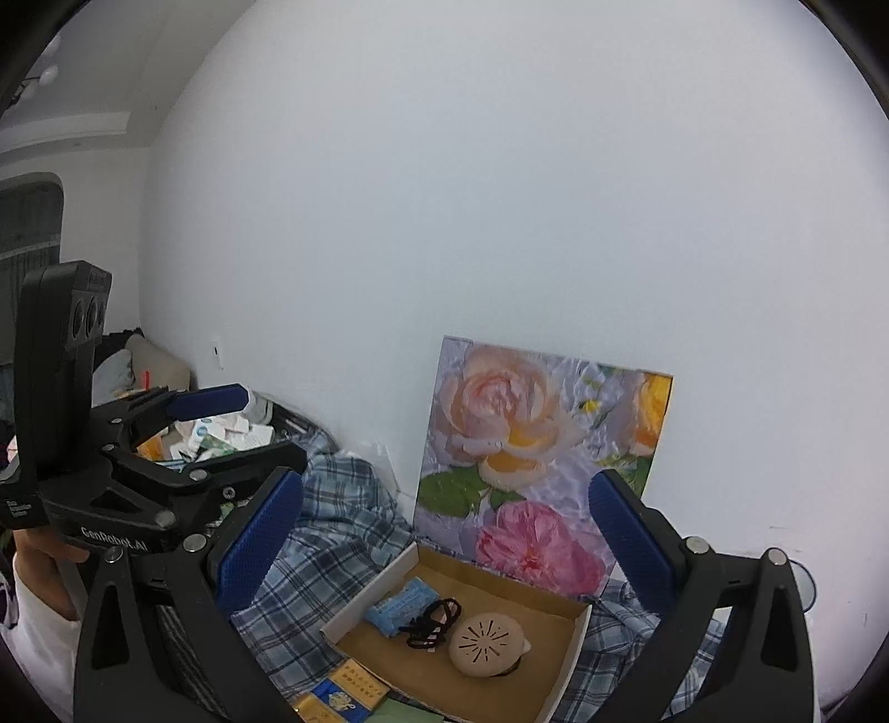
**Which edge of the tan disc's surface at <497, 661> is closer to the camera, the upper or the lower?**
the lower edge

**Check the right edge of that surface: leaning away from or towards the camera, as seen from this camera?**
towards the camera

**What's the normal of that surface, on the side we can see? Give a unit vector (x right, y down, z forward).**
x=-0.40, y=-0.87, z=-0.28

